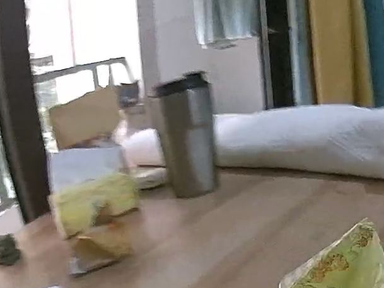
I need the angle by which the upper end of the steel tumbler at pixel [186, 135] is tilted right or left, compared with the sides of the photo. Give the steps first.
Ends: upper [180, 73]; lower [194, 197]
Result: 6° left.

